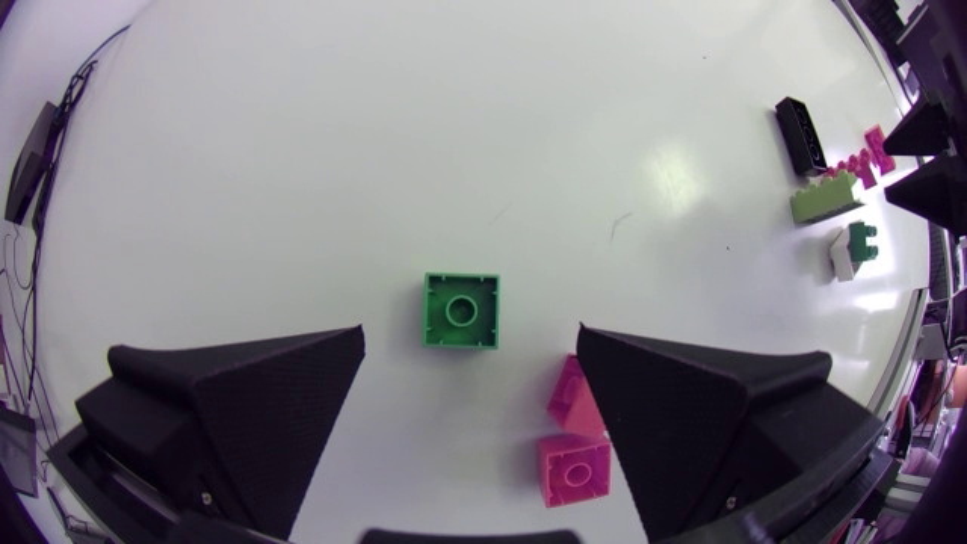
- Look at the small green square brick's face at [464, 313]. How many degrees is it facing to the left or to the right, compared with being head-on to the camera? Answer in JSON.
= {"direction": "left", "degrees": 5}
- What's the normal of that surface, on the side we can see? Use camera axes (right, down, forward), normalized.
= (-0.03, -0.13, -0.99)
